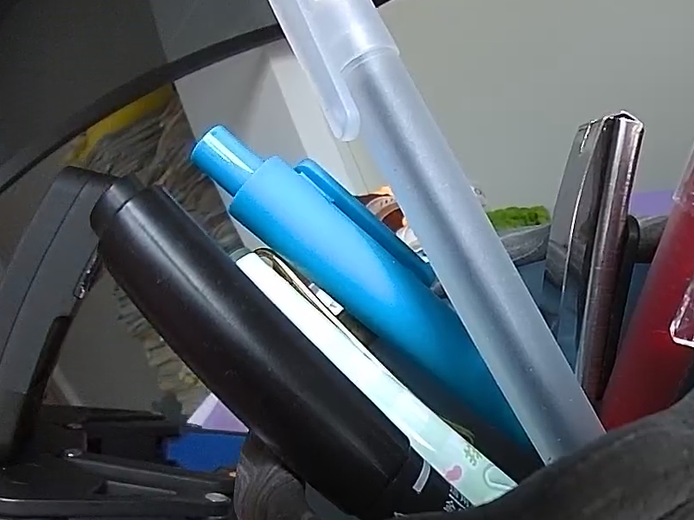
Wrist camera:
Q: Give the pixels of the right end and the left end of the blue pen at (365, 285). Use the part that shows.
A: (531, 443) and (208, 130)
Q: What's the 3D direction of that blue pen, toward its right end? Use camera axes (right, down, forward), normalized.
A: (0.72, 0.69, -0.04)
